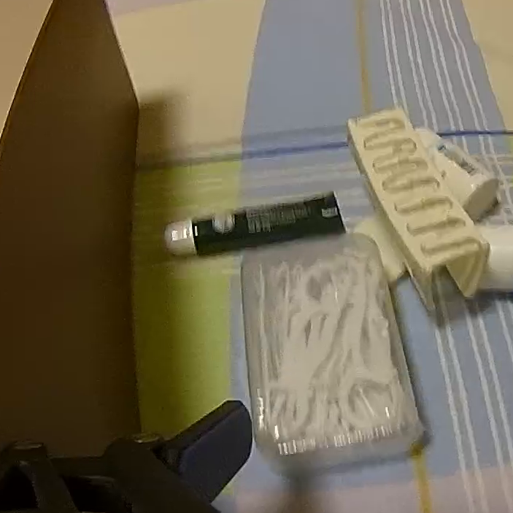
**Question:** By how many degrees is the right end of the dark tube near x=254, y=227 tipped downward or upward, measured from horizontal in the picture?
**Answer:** 11° up

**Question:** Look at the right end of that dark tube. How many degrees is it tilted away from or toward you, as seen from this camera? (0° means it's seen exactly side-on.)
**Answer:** 4° away

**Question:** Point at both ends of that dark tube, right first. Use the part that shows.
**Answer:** x=343, y=211 and x=165, y=245

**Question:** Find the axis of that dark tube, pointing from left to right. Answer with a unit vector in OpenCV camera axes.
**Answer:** [0.98, -0.19, 0.06]

